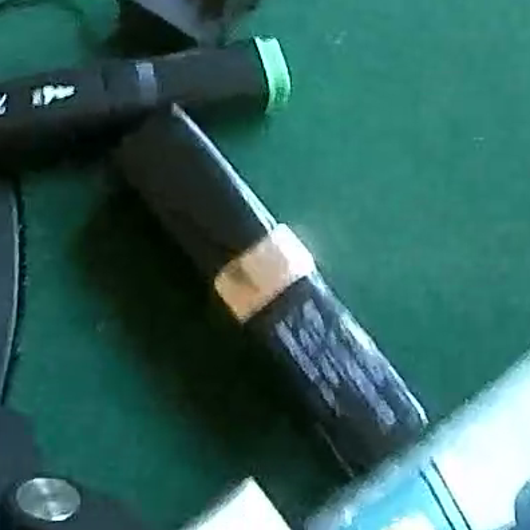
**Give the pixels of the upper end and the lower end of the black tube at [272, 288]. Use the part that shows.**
[141, 124] and [393, 456]

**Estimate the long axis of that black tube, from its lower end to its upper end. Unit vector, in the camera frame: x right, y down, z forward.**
[-0.62, -0.76, 0.20]

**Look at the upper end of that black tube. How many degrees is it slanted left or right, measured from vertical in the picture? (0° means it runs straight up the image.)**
Left by 37°.

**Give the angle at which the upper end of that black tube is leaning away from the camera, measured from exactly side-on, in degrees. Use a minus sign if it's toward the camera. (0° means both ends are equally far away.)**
11

